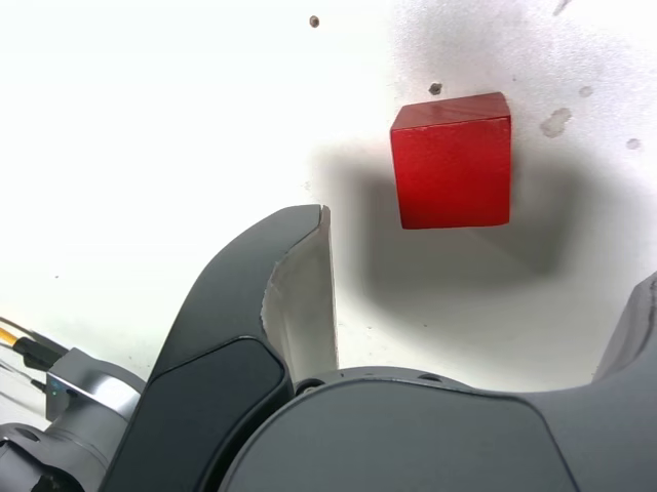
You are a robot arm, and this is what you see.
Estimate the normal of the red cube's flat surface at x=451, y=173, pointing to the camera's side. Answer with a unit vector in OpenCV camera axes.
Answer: [-0.28, 0.45, -0.84]
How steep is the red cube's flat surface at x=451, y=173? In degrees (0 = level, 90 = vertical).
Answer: 3 deg.
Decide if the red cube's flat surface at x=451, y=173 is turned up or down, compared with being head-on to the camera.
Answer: Down.
